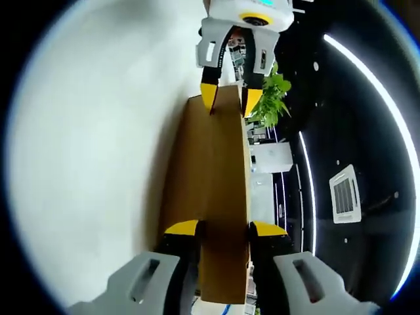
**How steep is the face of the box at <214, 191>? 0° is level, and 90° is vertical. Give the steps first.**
Normal (right, down, forward): x=-0.38, y=-0.49, z=-0.78
Up: x=0.94, y=-0.10, z=-0.33
Result: 87°

